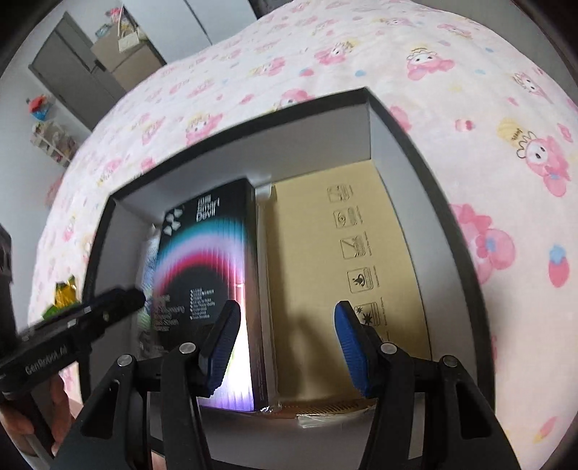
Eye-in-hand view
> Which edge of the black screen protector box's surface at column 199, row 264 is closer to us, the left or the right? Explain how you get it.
Normal (right, down, forward): (-0.30, -0.44, -0.85)
Result: right
